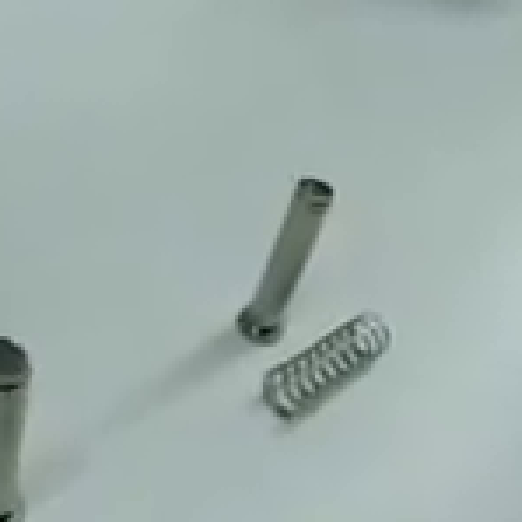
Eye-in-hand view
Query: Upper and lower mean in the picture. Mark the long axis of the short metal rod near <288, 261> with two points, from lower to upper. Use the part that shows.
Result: <253, 341> and <321, 180>
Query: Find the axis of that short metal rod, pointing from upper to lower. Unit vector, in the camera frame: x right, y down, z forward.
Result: [-0.30, 0.75, 0.58]
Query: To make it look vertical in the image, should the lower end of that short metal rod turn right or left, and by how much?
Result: turn it 23 degrees right
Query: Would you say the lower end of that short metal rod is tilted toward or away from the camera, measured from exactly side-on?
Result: away
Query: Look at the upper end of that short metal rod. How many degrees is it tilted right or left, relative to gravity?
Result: 1 degree right
